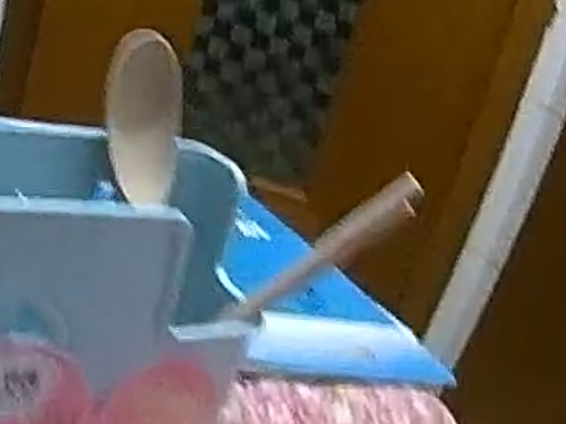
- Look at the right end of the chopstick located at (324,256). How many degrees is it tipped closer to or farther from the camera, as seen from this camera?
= 5 degrees closer to the camera
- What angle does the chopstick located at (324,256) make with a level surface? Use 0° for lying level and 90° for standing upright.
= 55 degrees
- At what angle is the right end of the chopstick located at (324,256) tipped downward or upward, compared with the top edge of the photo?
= 35 degrees upward
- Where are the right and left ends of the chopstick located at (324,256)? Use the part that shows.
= (423,188) and (225,324)
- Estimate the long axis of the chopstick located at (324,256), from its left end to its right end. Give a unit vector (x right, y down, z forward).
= x=0.81, y=-0.58, z=-0.10
